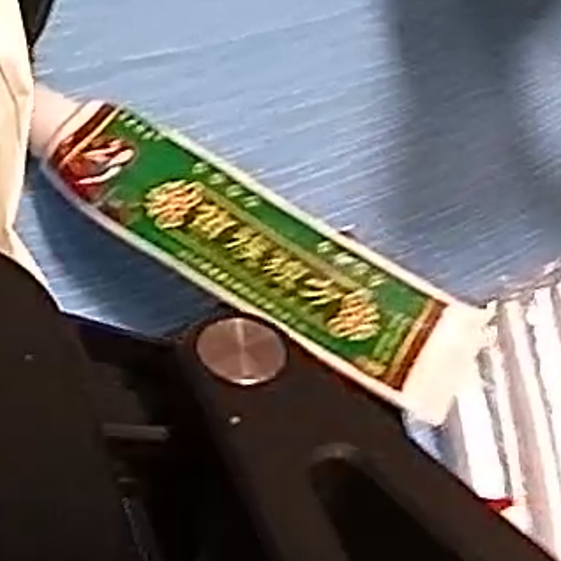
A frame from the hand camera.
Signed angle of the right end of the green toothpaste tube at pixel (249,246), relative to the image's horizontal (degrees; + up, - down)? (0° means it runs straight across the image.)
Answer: -31
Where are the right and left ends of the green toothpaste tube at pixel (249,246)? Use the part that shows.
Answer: (472,376) and (24,108)
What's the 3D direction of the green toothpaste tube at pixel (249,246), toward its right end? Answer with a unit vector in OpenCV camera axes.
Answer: x=0.85, y=0.53, z=0.03
